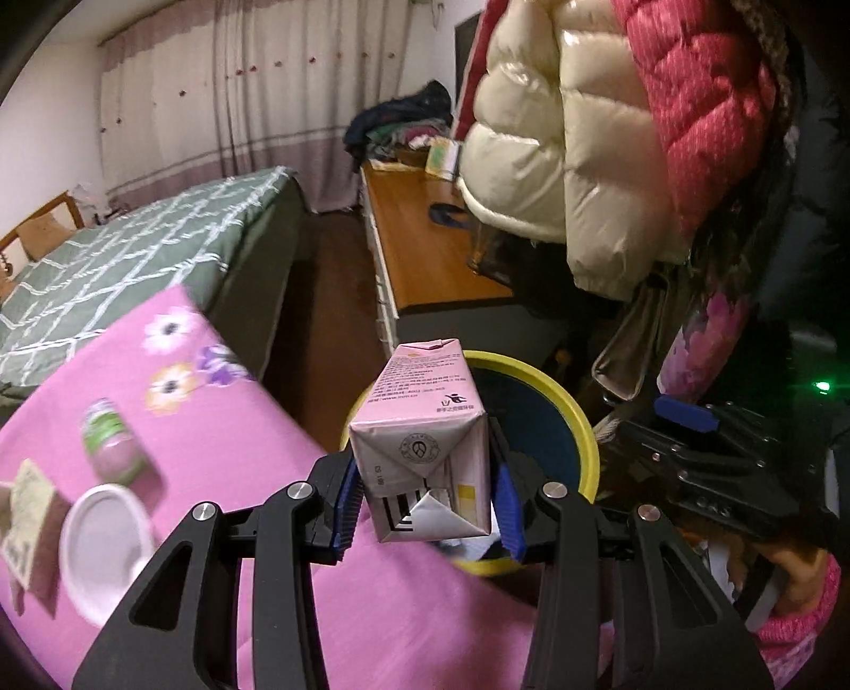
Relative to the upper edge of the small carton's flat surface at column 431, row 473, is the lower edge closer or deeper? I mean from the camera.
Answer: deeper
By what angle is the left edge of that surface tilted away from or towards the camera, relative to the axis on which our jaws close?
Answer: 4 deg away
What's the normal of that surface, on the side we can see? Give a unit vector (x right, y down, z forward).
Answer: x=-0.04, y=0.08, z=-1.00
